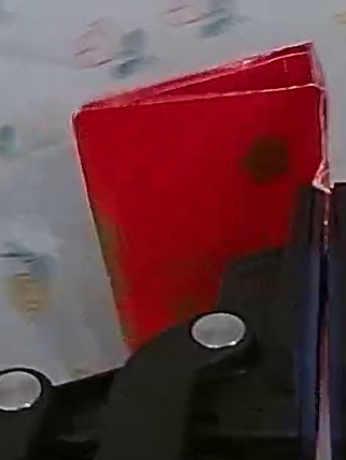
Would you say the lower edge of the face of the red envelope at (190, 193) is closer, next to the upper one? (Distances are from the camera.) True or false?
false
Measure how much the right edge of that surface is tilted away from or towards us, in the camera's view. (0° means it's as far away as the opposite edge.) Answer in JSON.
{"direction": "towards", "degrees": 7}
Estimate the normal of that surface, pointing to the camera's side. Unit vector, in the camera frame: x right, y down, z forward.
x=-0.14, y=0.43, z=-0.89
